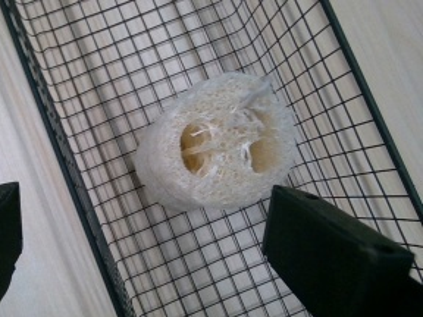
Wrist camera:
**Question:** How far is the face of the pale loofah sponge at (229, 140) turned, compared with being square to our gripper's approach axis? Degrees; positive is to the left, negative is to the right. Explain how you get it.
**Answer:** Normal (right, down, forward): [0.29, 0.08, -0.95]
Fingers: [-0.29, -0.24, 0.92]
Result: 1

